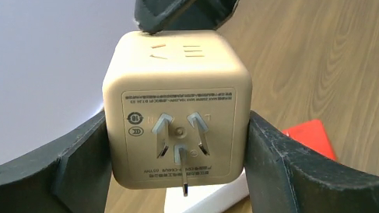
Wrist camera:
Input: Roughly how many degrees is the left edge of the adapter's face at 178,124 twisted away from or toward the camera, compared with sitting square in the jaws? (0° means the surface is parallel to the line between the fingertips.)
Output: Toward the camera by 6°.
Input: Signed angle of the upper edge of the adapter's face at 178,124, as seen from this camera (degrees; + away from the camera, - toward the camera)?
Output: -29
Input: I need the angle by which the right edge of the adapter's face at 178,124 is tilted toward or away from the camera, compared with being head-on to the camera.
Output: Away from the camera by 4°.
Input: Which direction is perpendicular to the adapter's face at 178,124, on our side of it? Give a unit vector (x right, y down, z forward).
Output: (0.10, 0.42, -0.90)
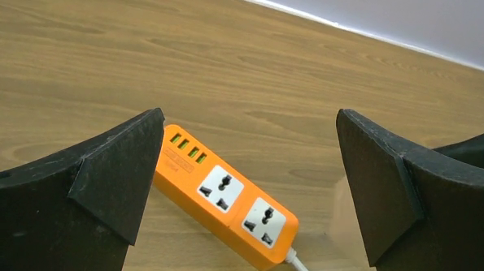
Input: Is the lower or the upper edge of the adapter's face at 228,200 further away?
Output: The upper edge.
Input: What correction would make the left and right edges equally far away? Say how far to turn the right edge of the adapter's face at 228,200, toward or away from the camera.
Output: Turn it toward the camera by 18°.
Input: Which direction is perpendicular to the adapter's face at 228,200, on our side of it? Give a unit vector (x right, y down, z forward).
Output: (0.32, -0.48, -0.82)
